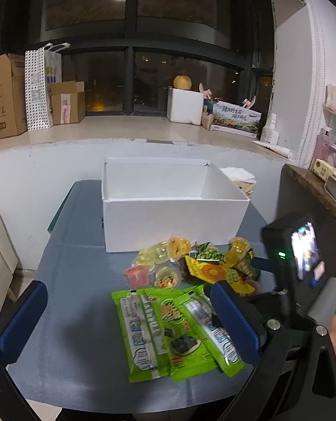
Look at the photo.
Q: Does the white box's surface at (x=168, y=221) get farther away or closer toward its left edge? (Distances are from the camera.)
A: Closer.
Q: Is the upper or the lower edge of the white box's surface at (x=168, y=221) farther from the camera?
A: Lower.
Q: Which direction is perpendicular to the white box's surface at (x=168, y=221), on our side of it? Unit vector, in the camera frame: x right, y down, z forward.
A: x=0.24, y=0.59, z=-0.77
